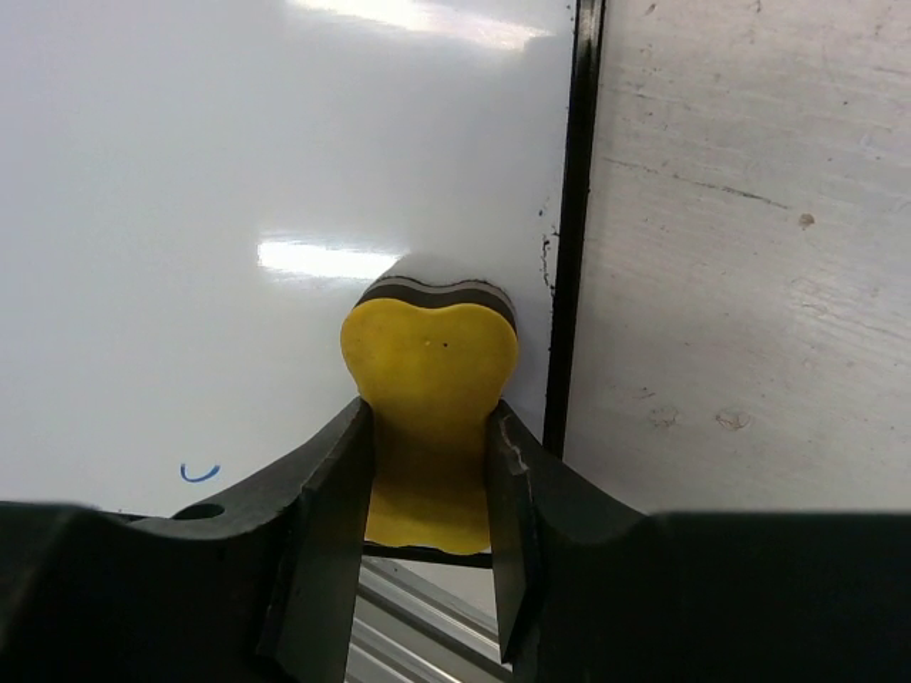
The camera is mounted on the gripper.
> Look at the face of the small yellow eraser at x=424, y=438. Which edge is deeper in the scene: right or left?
The left edge.
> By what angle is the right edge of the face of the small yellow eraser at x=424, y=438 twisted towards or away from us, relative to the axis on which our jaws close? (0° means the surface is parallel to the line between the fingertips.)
4° towards us.
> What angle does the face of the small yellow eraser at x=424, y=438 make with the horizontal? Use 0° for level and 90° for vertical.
22°.
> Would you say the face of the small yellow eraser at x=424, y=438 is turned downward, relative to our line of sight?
Yes.
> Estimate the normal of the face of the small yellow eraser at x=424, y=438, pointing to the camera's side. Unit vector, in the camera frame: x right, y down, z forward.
[-0.08, 0.42, -0.90]
